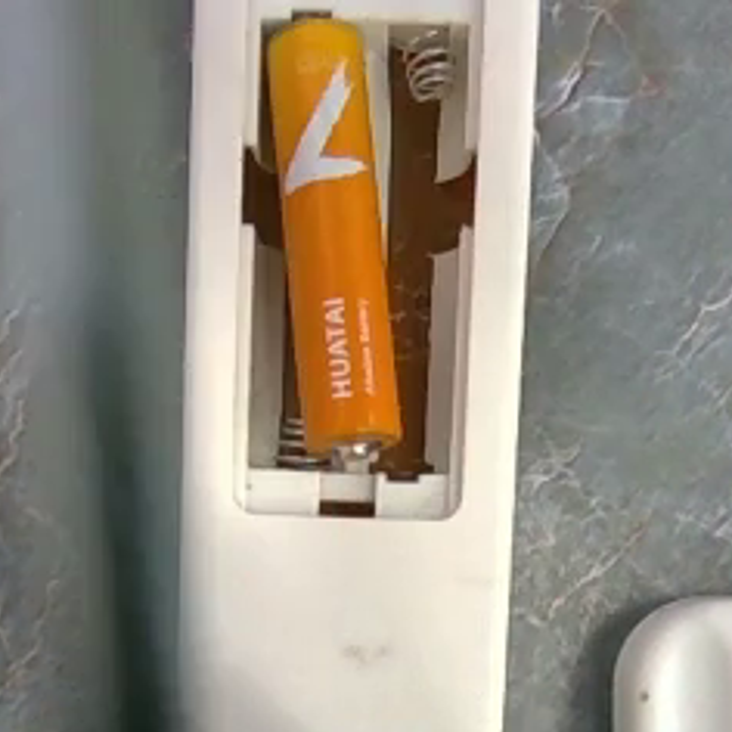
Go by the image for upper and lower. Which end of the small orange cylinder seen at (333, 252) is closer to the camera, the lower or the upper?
lower
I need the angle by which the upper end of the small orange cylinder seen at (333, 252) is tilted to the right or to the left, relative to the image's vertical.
6 degrees left
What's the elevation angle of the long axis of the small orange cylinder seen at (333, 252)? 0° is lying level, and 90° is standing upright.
4 degrees
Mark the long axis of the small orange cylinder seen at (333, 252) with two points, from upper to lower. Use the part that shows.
(309, 20) and (355, 460)
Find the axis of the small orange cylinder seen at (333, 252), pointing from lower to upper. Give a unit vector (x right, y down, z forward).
[-0.10, -0.96, 0.27]
